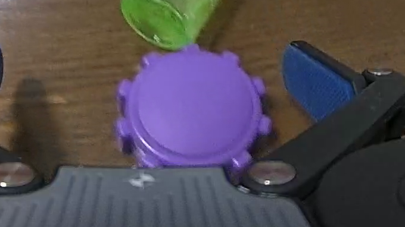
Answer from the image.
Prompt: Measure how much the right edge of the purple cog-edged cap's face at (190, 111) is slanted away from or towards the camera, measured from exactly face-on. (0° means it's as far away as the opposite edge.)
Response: 6° away

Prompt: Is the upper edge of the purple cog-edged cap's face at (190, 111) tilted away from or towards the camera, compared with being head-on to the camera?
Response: away

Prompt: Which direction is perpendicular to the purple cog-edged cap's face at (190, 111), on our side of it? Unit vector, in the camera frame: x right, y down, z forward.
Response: (0.11, -0.45, -0.88)

